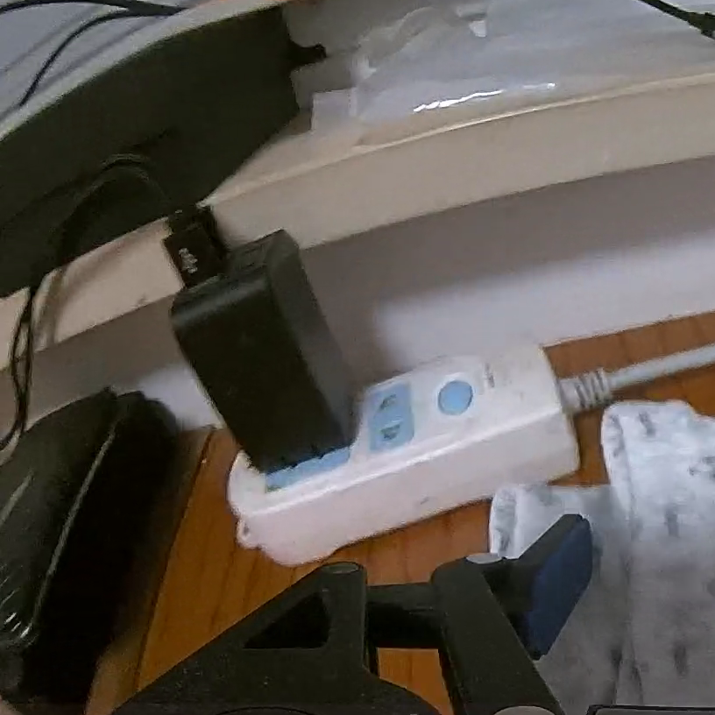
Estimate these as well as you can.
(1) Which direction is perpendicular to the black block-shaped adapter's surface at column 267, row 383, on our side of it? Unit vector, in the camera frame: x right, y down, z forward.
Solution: x=-0.01, y=0.53, z=-0.85
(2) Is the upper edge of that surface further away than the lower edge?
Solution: no
